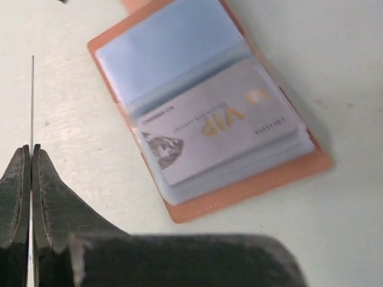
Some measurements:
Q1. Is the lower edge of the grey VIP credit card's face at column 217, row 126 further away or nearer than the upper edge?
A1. Nearer

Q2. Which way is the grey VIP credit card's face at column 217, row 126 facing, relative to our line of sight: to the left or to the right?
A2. Left

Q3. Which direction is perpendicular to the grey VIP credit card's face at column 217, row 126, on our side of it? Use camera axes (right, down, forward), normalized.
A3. [-0.19, -0.22, -0.96]

